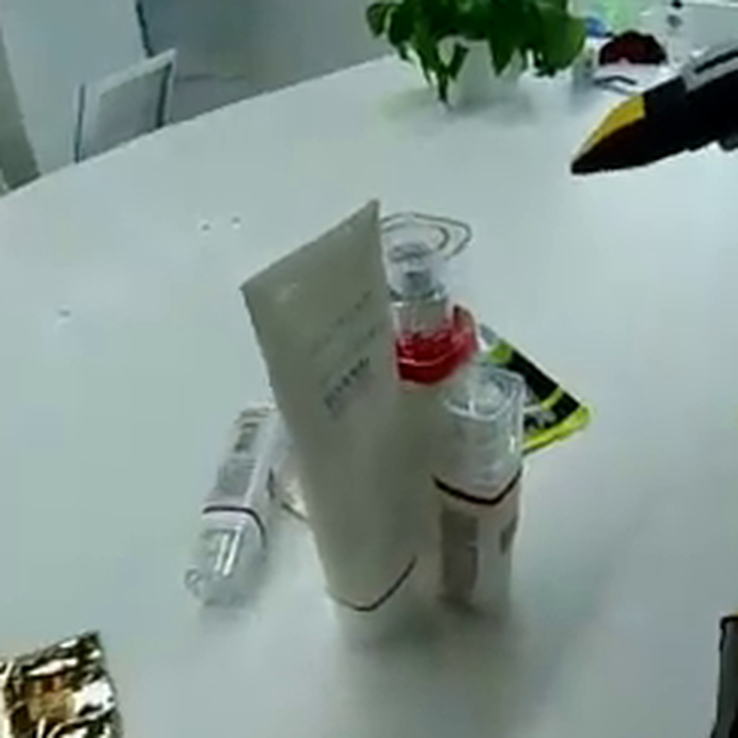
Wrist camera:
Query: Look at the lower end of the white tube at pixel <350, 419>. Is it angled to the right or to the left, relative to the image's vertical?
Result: right
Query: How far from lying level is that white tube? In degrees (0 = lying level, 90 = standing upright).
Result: 87°
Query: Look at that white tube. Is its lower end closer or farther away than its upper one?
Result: farther away
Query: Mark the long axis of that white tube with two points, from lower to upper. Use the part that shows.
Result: <394, 625> and <307, 211>
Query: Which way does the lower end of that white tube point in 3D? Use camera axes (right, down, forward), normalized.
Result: [0.15, 0.82, 0.55]
